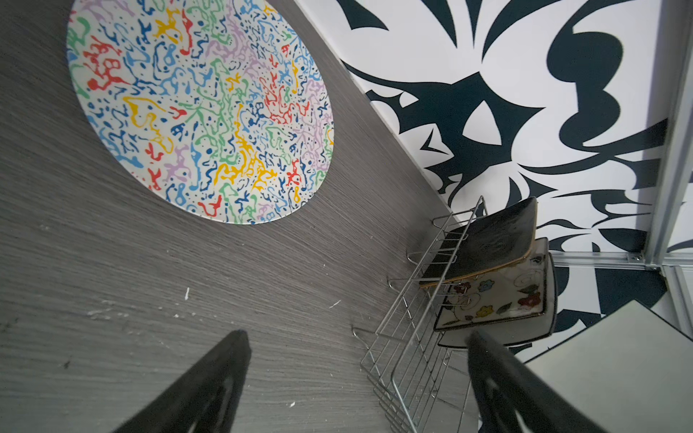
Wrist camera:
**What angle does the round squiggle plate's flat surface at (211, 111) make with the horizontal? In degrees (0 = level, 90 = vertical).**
1 degree

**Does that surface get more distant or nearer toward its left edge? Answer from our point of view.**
nearer

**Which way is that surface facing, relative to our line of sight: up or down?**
up

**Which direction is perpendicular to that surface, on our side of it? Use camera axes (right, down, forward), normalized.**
x=0.72, y=-0.07, z=-0.69

